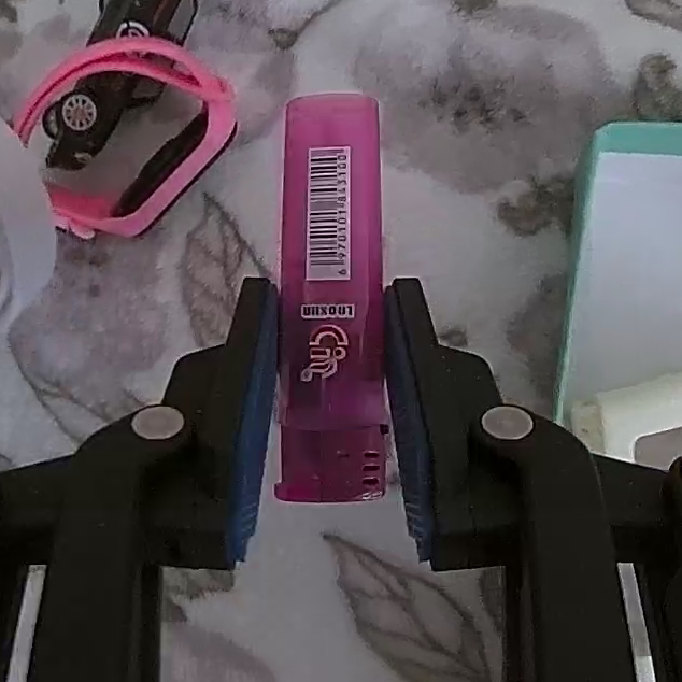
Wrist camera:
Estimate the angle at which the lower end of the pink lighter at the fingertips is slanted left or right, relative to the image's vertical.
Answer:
Right by 1°
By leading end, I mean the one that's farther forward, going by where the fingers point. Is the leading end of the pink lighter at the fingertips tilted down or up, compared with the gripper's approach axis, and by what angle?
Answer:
Up by 54°
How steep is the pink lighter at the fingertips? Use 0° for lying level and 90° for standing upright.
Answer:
3°
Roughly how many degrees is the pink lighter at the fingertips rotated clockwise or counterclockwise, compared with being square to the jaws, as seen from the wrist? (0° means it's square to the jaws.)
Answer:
Counterclockwise by 1°
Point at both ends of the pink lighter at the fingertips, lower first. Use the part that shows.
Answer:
x=333, y=501 and x=326, y=94
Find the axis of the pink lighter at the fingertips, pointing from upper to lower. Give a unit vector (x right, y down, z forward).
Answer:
[0.02, 1.00, -0.05]
